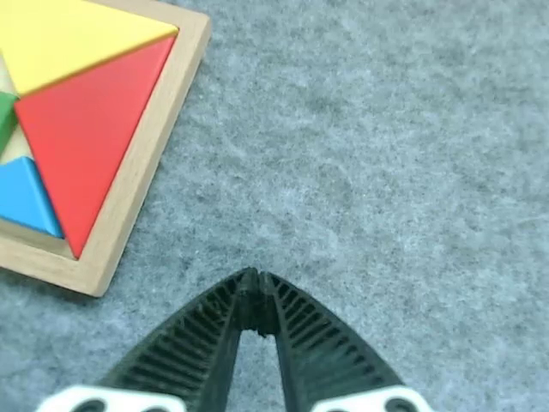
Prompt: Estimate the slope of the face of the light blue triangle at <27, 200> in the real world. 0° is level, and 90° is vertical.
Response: 1°.

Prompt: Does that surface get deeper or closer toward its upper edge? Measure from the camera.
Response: Deeper.

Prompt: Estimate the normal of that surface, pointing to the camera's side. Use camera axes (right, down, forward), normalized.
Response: [0.00, -0.22, -0.98]

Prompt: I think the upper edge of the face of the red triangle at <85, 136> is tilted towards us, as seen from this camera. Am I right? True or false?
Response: False.

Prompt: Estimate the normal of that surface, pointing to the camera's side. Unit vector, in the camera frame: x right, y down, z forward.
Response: [0.03, -0.22, -0.97]

